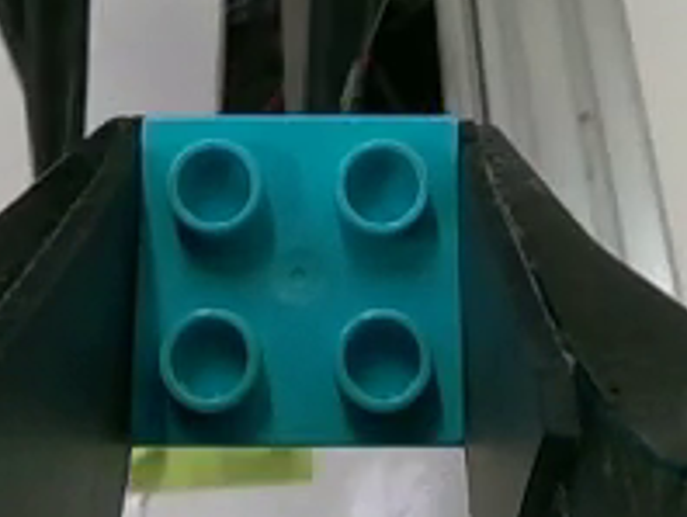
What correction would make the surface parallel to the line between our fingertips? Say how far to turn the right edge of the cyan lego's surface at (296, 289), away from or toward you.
turn it 3° away from me
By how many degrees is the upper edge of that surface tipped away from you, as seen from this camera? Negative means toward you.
4
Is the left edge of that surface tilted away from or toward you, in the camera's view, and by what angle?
5° away
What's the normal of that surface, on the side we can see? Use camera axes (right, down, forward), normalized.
x=-0.06, y=-0.08, z=-0.99
